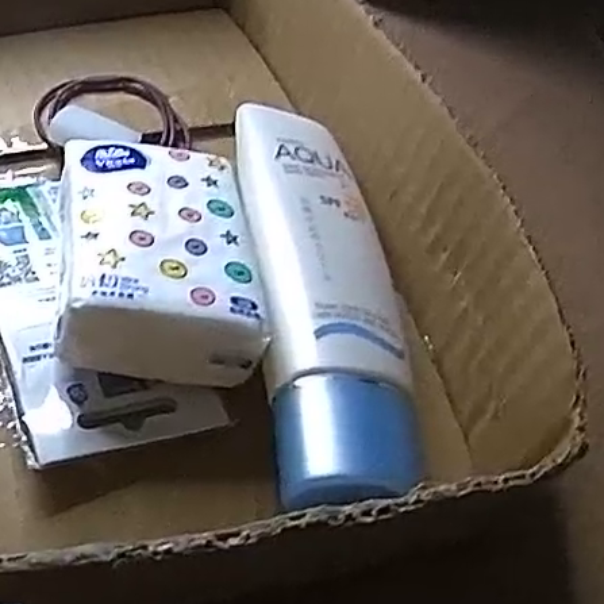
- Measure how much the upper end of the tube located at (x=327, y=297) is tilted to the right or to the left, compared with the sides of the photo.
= 11° to the left
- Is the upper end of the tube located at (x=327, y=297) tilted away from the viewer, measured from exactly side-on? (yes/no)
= yes
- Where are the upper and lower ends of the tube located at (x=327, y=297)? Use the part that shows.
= (x=277, y=96) and (x=355, y=502)
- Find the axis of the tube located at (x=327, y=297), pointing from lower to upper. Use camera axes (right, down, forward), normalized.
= (-0.13, -0.77, 0.62)
